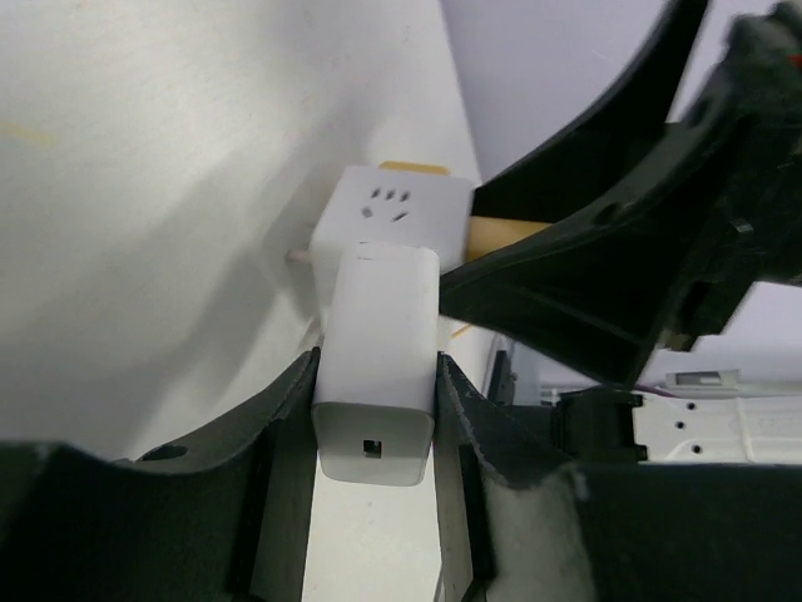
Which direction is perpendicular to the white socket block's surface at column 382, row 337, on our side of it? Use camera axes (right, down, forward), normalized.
x=0.06, y=-0.62, z=-0.78
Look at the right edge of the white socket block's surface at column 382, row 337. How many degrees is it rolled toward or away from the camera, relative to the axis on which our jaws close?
away by 3 deg
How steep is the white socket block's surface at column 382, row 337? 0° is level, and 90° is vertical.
66 deg
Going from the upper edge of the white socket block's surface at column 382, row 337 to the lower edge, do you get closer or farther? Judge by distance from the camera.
closer
